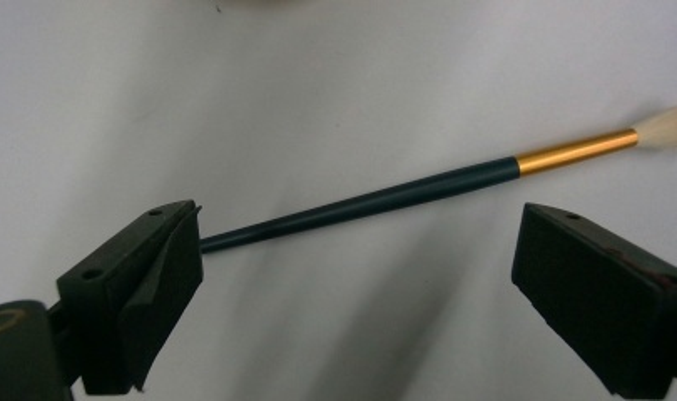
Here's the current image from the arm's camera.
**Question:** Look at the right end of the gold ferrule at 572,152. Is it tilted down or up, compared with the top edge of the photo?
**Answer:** Up.

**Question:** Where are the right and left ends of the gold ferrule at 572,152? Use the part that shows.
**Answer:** 637,135 and 517,166

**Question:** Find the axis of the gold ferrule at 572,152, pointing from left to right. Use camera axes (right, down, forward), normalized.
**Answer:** x=0.97, y=-0.25, z=-0.05

